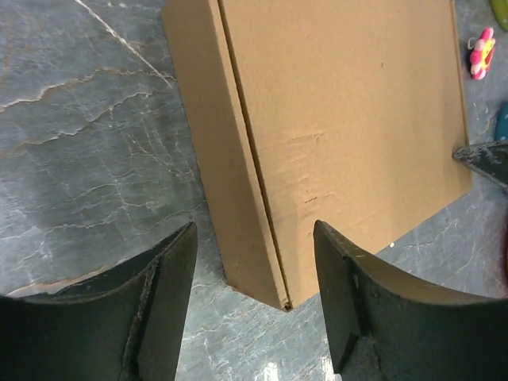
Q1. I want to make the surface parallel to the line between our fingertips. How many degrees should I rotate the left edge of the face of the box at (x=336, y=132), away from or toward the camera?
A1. turn it 35° away from the camera

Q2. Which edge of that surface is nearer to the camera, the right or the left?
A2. the left edge

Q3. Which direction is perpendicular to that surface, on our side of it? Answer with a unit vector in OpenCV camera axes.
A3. [0.56, 0.00, -0.83]

